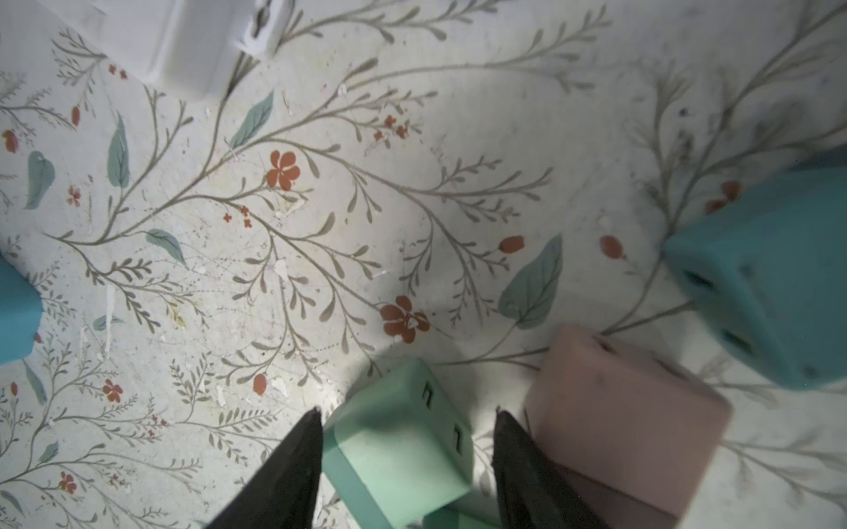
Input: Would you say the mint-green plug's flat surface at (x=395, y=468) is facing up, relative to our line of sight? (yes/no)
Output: No.
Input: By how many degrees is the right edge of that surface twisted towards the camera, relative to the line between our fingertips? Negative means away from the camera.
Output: 9
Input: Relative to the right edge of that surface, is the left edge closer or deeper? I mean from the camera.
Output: Deeper.
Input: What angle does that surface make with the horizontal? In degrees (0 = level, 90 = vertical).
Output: 6 degrees.
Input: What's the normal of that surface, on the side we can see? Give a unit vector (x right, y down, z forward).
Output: [-0.09, 0.19, -0.98]
